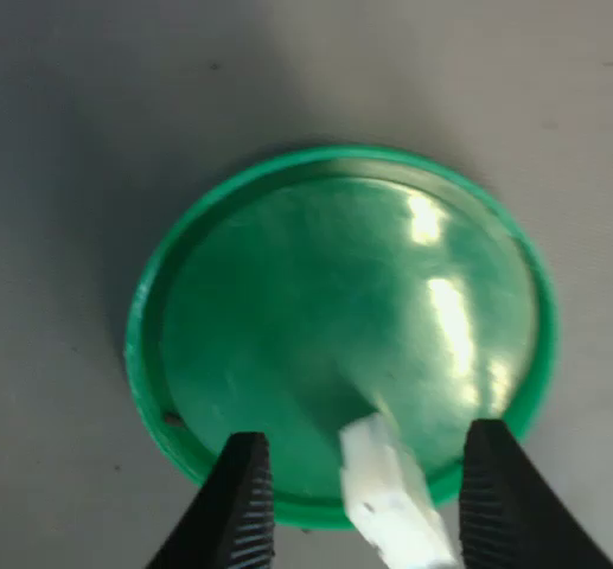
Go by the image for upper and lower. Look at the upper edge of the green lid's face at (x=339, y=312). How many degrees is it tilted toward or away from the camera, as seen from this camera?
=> Toward the camera by 24°
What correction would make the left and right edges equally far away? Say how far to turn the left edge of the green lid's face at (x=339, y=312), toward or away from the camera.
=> Turn it away from the camera by 7°
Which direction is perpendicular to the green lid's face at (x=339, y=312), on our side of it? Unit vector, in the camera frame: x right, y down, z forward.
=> (0.06, 0.37, -0.93)
